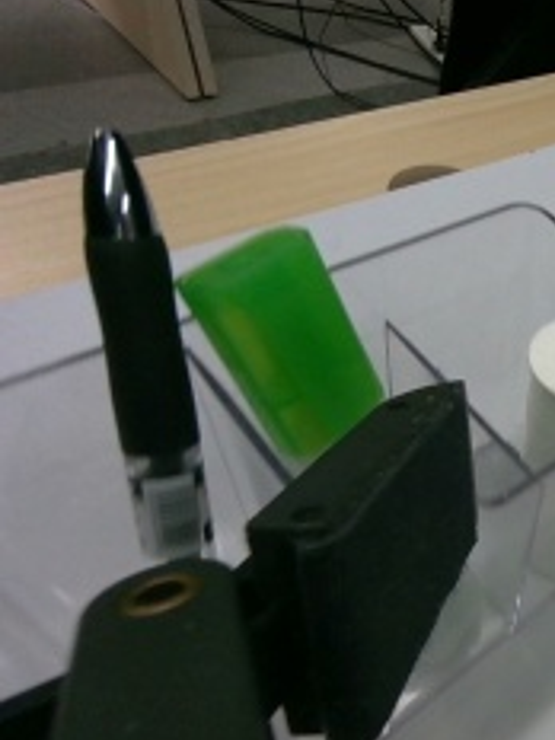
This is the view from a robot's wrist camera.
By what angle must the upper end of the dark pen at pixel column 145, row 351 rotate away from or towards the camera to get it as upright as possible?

Turn it towards the camera by 32 degrees

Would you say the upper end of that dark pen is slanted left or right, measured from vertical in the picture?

Left

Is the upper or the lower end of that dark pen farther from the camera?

The lower end

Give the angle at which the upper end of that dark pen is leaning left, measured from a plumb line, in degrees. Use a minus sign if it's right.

-13

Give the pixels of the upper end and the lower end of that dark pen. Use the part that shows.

column 104, row 129 and column 183, row 558

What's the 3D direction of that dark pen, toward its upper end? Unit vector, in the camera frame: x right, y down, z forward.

[-0.11, -0.96, -0.24]

